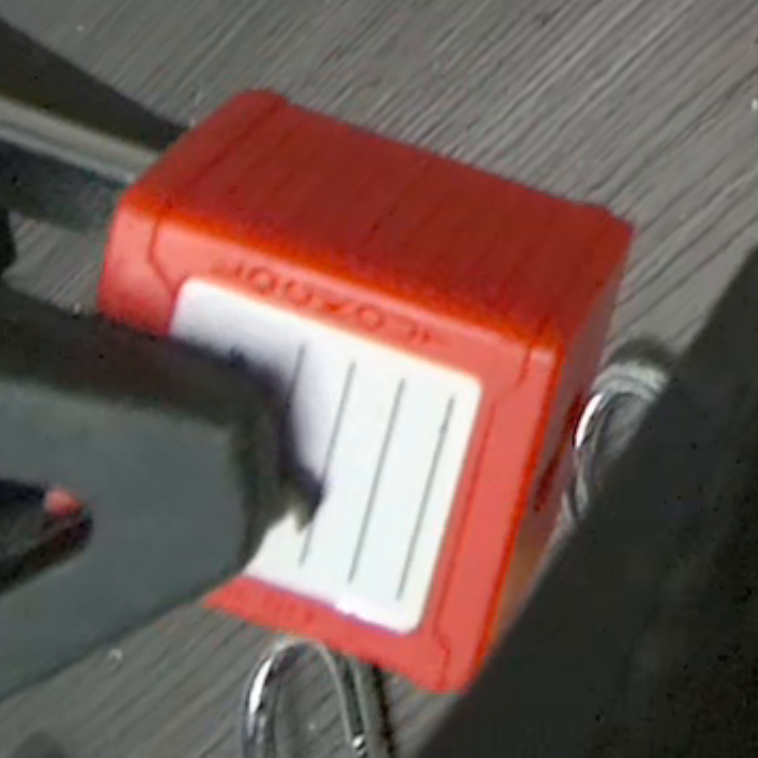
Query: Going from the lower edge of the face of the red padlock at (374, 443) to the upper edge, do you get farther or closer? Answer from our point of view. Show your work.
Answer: Normal (right, down, forward): x=-0.43, y=0.56, z=-0.71
Result: Closer.
